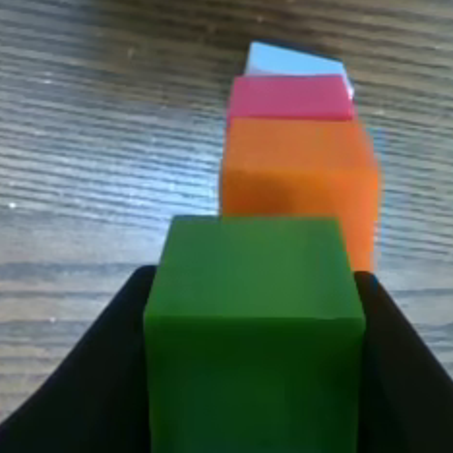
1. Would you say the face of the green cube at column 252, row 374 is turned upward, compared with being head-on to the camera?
no
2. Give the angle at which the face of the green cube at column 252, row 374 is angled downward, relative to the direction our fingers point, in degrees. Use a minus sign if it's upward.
-15
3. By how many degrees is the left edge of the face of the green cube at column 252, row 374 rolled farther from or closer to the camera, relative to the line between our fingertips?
2 degrees closer
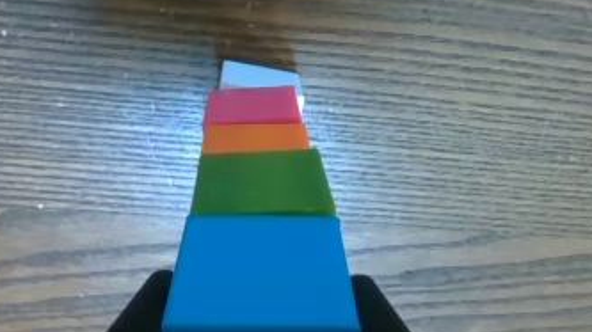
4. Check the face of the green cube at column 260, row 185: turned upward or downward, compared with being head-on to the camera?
up
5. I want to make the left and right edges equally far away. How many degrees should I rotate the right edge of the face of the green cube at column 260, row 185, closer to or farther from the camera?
turn it 1 degree closer to the camera
